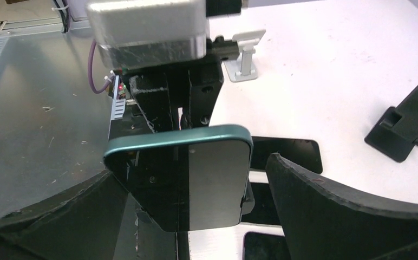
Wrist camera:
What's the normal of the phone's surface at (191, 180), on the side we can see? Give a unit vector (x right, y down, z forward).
[0.15, 0.76, -0.64]

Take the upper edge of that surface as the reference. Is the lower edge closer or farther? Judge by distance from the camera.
Farther.

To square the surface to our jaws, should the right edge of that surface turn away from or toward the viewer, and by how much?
Turn it 7° toward the viewer.

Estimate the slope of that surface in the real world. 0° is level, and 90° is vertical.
83°.

